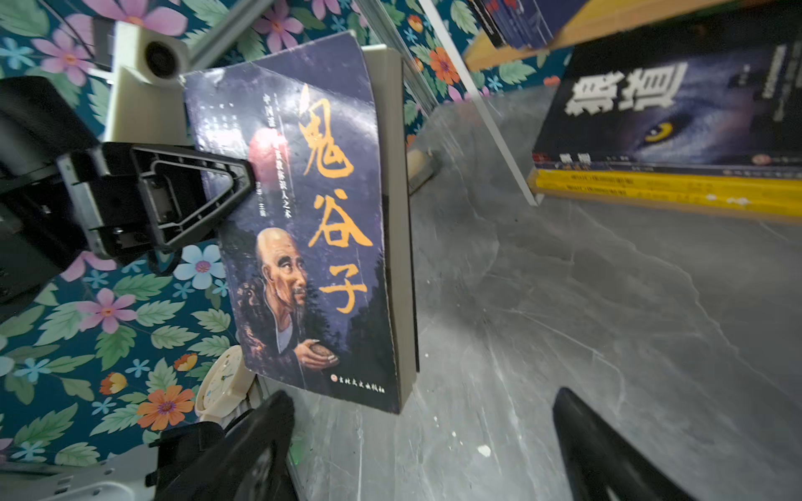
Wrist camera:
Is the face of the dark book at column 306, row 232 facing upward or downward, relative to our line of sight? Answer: down
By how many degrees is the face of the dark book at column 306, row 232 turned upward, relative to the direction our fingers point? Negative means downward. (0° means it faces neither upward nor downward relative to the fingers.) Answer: 11
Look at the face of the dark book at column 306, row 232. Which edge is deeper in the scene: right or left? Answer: left
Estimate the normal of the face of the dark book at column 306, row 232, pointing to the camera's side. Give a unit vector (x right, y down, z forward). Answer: [-0.41, 0.28, -0.87]
